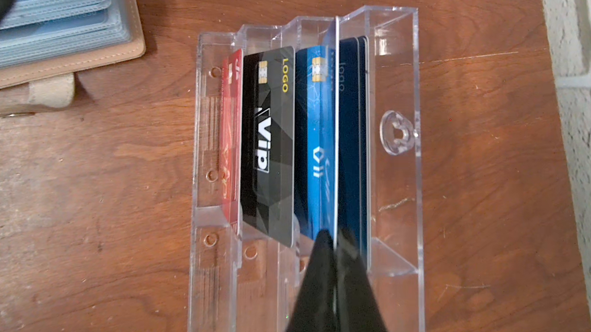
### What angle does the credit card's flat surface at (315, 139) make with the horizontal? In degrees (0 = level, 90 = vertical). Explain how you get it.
Normal (right, down, forward): x=-0.79, y=0.09, z=-0.60
Up: x=0.13, y=0.20, z=-0.97
Result: 60°

